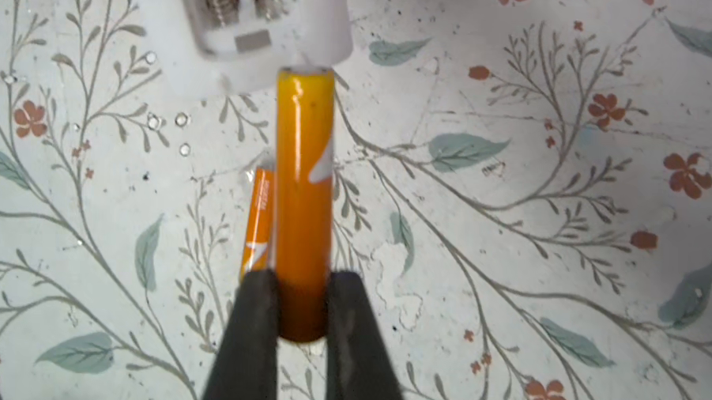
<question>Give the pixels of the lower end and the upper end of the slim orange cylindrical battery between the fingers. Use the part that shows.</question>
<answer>x=298, y=341 and x=309, y=69</answer>
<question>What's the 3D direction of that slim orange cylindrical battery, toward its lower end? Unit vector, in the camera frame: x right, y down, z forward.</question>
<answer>[-0.06, 0.94, 0.34]</answer>
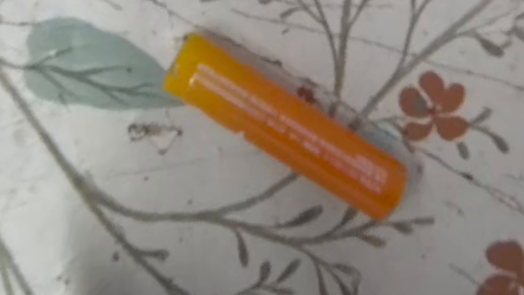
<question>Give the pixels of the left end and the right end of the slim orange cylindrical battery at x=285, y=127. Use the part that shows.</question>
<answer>x=176, y=57 and x=399, y=201</answer>
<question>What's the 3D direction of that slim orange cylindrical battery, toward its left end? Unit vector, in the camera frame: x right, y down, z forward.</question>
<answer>[-0.84, -0.49, -0.22]</answer>
